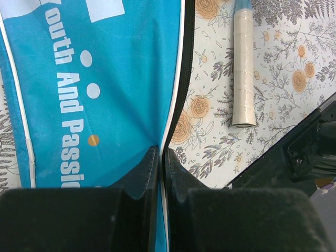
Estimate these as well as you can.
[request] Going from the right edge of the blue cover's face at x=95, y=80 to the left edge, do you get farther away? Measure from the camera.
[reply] yes
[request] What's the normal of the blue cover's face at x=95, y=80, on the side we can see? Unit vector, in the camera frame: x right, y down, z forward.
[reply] (-0.31, 0.13, -0.94)
